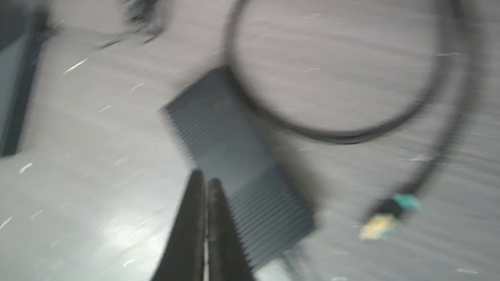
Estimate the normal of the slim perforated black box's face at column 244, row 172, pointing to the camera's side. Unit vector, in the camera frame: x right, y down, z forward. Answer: x=-0.13, y=0.14, z=-0.98
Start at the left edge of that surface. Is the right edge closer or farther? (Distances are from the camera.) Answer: closer
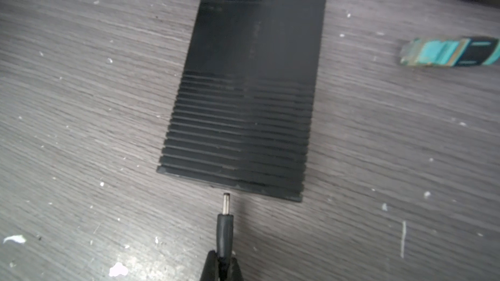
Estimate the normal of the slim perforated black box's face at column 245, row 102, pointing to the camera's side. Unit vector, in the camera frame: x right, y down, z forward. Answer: x=-0.04, y=-0.30, z=-0.95
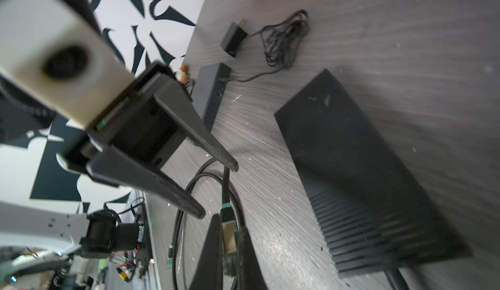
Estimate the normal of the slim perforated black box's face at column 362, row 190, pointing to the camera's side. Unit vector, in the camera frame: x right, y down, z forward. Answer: x=-0.71, y=-0.24, z=-0.67
